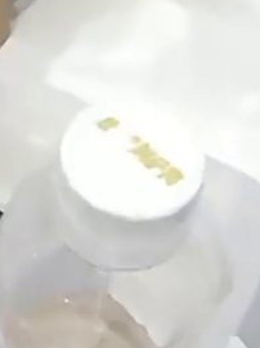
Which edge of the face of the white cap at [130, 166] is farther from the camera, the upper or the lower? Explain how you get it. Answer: Normal (right, down, forward): x=0.09, y=-0.46, z=-0.88
Result: Upper.
